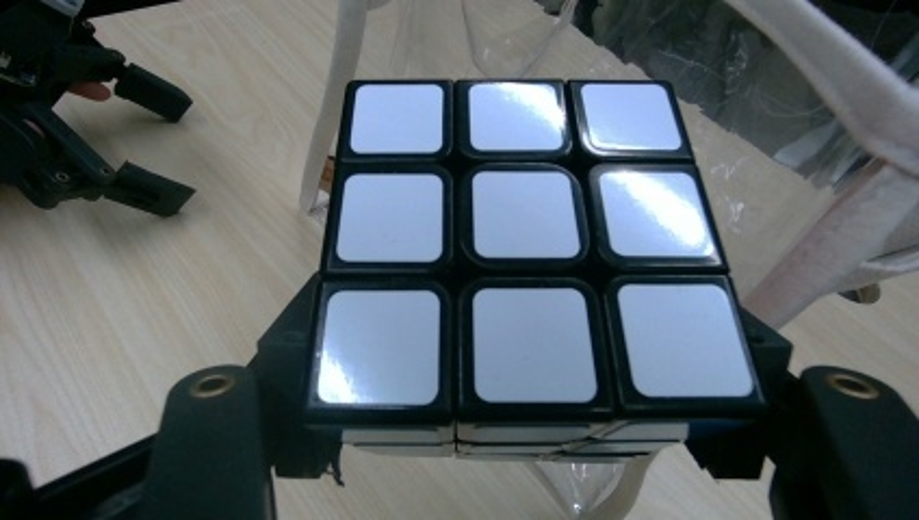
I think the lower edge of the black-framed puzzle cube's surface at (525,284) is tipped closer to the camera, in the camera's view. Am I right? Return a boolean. true
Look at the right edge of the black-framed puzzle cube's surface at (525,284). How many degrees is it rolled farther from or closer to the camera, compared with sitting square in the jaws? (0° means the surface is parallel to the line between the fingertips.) closer by 1°
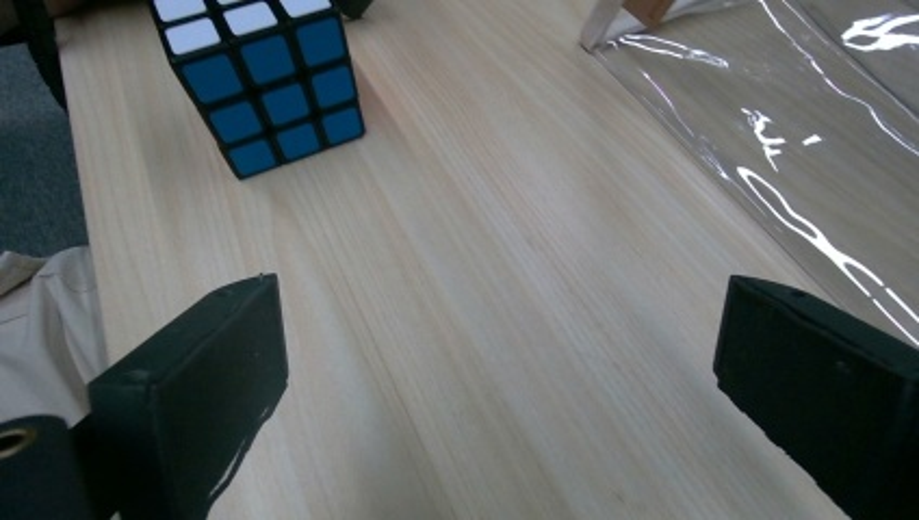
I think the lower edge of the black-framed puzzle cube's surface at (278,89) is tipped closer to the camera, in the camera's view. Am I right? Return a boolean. false
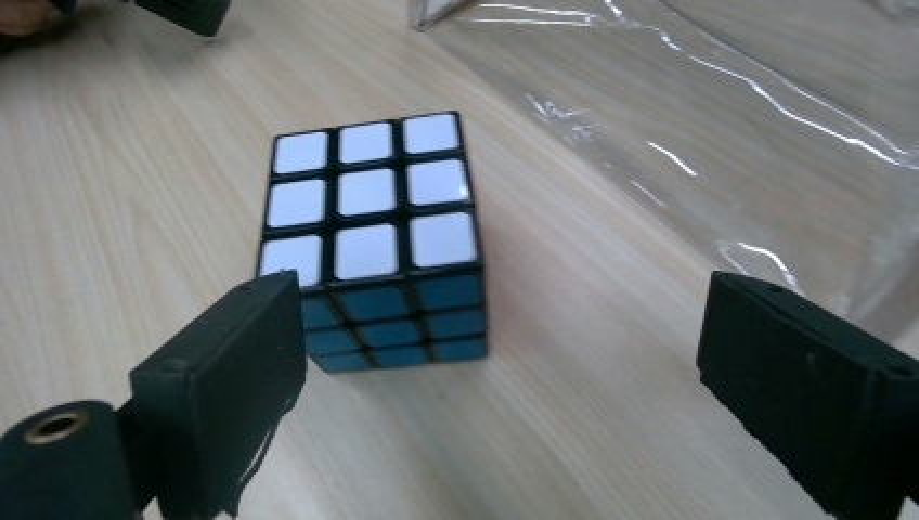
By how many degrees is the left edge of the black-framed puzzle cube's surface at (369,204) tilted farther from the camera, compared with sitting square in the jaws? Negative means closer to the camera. 5
